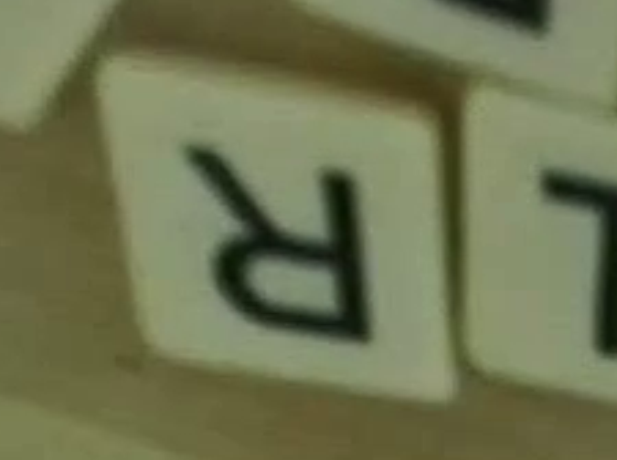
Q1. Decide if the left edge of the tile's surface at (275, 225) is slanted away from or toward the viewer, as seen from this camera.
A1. away

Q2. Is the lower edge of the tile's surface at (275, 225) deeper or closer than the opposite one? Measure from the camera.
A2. deeper

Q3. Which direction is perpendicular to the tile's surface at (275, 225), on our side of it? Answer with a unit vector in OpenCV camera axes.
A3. x=-0.30, y=0.43, z=-0.85

